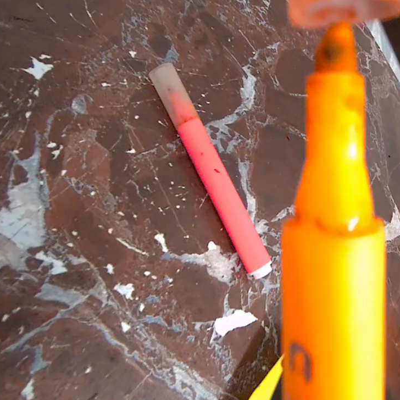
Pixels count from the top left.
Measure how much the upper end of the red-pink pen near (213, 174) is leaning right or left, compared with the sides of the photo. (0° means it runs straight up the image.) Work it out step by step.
Ends: upper (159, 65); lower (264, 276)
Result: 26 degrees left
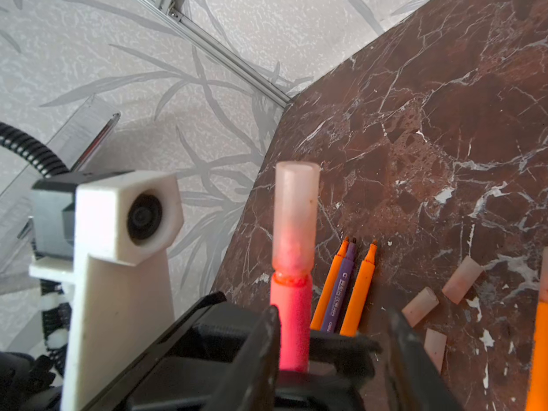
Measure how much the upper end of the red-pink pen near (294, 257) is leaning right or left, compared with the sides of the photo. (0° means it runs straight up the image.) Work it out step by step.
Ends: upper (296, 162); lower (292, 372)
Result: 1 degree right
